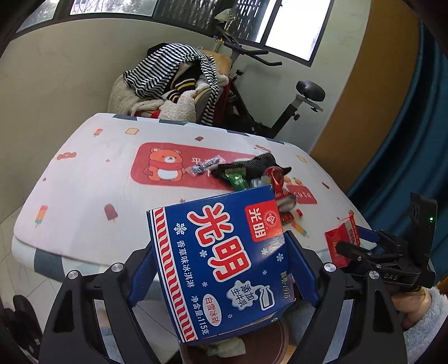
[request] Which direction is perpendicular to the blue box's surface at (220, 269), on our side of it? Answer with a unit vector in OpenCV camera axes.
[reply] [0.24, -0.39, -0.89]
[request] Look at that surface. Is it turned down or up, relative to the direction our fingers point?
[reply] Up.
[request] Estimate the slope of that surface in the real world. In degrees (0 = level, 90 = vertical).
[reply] 26°.
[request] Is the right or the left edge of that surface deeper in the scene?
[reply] The right edge.
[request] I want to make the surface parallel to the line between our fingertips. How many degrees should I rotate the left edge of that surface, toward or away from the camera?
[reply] Turn it away from the camera by 13°.
